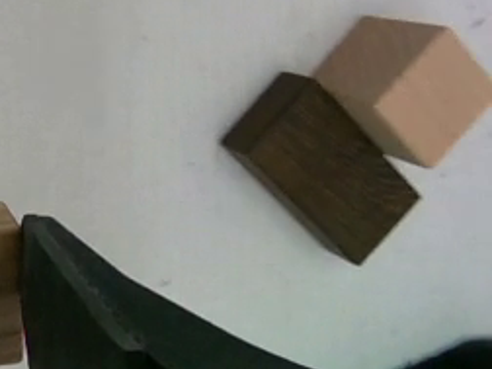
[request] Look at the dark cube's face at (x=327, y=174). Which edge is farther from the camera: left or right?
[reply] right
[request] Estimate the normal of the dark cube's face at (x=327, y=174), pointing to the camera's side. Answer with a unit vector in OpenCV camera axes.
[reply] [0.55, 0.30, -0.78]
